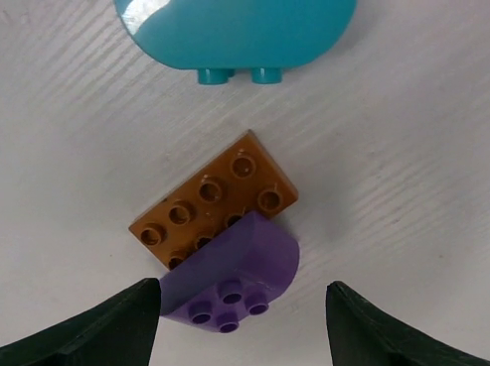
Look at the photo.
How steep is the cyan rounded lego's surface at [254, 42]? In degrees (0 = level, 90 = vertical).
7°
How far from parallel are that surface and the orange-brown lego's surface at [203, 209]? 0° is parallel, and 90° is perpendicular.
12°
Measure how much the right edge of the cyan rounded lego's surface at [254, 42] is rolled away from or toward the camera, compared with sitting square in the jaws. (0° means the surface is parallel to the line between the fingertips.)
toward by 2°
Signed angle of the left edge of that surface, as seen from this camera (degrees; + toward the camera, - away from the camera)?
-2
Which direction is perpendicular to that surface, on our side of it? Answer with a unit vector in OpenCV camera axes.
(-0.06, 0.45, -0.89)
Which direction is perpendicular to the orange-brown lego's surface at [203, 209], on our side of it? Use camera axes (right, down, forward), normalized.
(-0.11, 0.26, -0.96)
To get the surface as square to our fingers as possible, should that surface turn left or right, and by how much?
turn it right by 5°
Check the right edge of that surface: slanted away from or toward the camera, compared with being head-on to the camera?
toward
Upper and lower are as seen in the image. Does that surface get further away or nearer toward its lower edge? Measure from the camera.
further away
